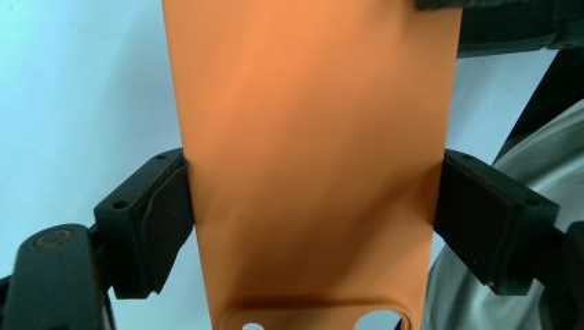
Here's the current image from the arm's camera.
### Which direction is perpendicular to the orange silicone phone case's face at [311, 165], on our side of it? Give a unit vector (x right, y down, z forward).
(0.01, 0.29, -0.96)

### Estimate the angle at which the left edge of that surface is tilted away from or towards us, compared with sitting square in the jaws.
1 deg towards us

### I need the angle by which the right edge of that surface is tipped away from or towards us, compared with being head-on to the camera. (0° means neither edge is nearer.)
5 deg away from us

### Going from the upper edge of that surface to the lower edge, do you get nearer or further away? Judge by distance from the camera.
Further away

